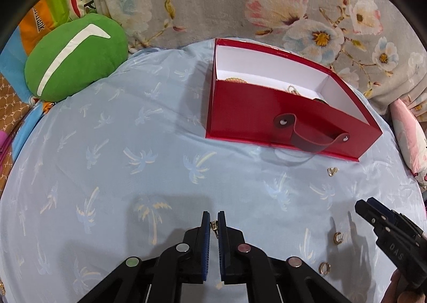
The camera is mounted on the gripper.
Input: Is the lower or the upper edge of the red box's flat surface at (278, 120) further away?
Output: the lower edge
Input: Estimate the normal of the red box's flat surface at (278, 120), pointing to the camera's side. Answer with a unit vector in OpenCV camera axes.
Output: (-0.04, 0.78, -0.62)
